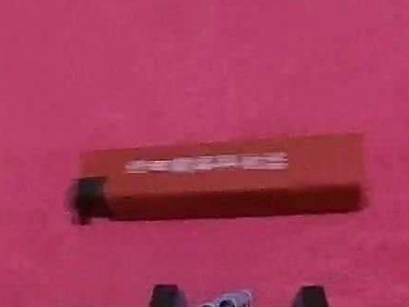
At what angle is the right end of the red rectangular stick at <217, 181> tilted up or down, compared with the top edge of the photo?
3° up
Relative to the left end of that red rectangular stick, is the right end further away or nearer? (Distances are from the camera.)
Nearer
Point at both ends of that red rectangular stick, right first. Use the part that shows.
<366, 173> and <68, 188>
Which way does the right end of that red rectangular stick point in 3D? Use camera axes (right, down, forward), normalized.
[0.97, -0.06, -0.22]
